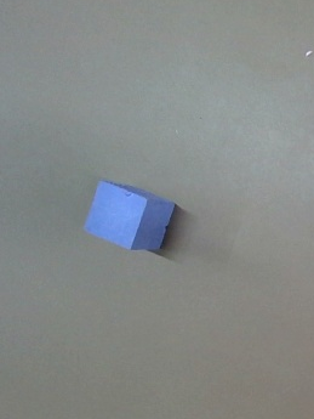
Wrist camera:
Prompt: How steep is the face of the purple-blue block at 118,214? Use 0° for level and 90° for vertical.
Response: 1 degree

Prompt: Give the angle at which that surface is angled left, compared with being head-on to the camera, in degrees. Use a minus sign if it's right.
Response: 33

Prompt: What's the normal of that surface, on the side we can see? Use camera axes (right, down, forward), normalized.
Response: [-0.49, -0.04, -0.87]

